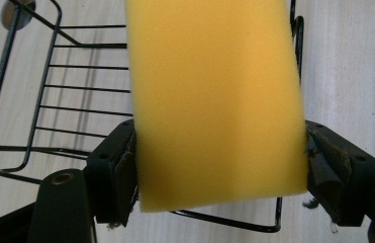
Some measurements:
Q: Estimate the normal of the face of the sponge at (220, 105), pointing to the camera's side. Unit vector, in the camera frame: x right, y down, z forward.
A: x=-0.04, y=-0.08, z=-1.00
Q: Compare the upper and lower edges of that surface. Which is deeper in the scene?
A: The upper edge.
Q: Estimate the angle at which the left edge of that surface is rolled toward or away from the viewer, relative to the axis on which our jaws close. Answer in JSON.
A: {"direction": "toward", "degrees": 1}
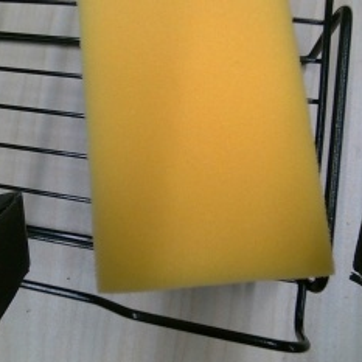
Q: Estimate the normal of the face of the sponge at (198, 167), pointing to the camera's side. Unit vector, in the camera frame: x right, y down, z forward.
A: x=-0.02, y=-0.16, z=-0.99
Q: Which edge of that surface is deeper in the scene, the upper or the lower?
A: The upper edge.
